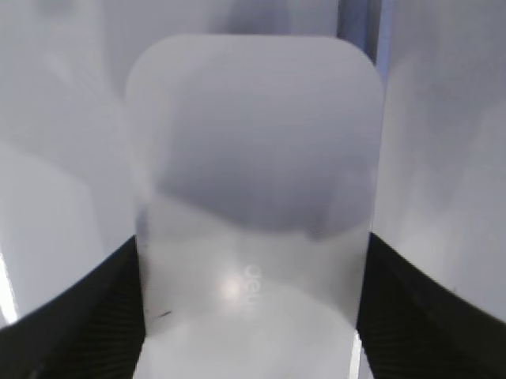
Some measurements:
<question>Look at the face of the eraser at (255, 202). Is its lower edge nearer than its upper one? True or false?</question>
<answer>False.</answer>
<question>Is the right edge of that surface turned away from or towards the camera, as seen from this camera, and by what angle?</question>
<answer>Away by 2 degrees.</answer>
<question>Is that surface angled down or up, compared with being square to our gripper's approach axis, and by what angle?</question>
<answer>Up by 7 degrees.</answer>
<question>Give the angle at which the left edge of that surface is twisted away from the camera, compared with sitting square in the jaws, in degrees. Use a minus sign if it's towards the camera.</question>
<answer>0</answer>
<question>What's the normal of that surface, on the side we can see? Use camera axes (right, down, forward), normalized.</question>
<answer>x=0.03, y=0.34, z=-0.94</answer>
